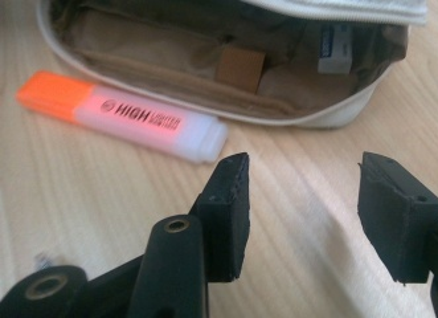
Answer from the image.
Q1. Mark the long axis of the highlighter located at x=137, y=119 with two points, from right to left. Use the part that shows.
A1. x=223, y=145 and x=20, y=84

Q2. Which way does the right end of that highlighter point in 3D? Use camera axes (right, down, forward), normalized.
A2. x=0.89, y=0.28, z=-0.36

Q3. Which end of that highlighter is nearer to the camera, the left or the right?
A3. Right.

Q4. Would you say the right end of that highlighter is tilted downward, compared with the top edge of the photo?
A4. Yes.

